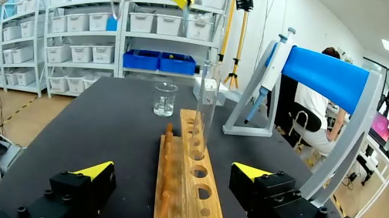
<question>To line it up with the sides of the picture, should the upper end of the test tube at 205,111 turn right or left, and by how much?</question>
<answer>turn it 11 degrees left</answer>
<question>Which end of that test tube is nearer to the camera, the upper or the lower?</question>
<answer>upper</answer>
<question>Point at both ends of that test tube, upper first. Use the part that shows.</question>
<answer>213,61 and 194,160</answer>
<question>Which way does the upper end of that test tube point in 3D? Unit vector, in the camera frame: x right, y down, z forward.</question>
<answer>[0.15, -0.90, -0.41]</answer>
